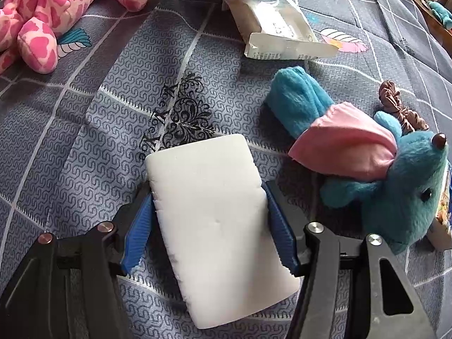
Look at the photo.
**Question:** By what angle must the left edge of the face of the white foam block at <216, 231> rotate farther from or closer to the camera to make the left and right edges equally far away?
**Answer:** turn it 4 degrees farther from the camera

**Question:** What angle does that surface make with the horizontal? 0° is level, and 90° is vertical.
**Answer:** 4 degrees

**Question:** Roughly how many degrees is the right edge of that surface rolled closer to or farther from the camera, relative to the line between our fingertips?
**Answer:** 2 degrees farther

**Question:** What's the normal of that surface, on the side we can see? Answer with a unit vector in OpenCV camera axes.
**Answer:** (0.11, -0.23, -0.97)

